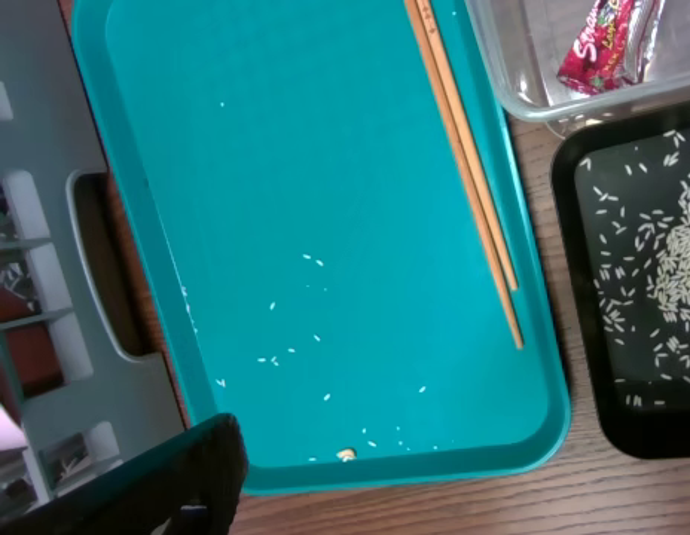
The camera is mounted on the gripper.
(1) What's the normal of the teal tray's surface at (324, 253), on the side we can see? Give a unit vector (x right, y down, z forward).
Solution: (-0.50, 0.16, -0.85)
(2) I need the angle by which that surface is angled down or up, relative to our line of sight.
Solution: 9 degrees down.
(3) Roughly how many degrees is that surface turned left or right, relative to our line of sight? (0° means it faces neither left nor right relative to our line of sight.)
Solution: 33 degrees left.
